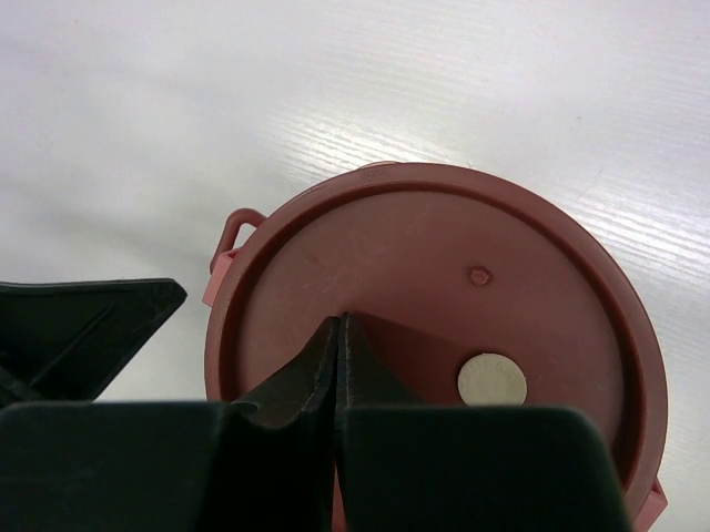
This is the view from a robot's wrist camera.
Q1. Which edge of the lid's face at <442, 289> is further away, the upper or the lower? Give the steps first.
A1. Normal (right, down, forward): (-0.25, 0.15, -0.96)
Result: lower

